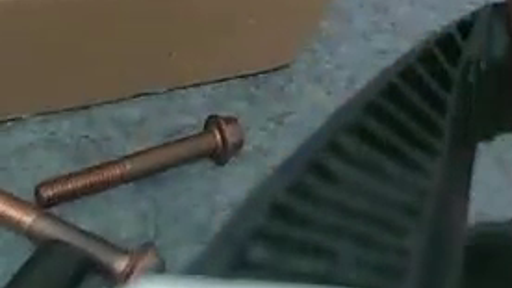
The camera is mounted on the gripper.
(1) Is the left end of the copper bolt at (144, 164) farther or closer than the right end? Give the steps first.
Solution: Ends: left (35, 197); right (243, 133)
Axis, right to left (right, down, forward): x=-0.85, y=0.24, z=-0.47
Result: Closer.
